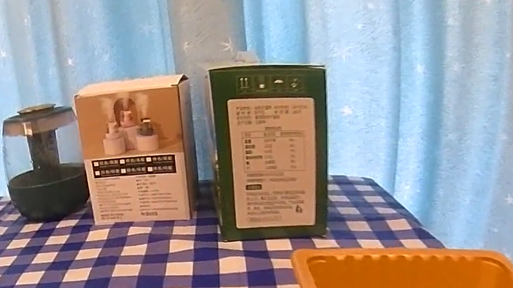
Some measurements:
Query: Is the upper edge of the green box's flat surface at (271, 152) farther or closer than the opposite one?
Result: Closer
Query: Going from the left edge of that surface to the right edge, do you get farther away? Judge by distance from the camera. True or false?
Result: True
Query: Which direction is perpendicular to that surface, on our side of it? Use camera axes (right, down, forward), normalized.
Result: x=0.14, y=0.20, z=-0.97
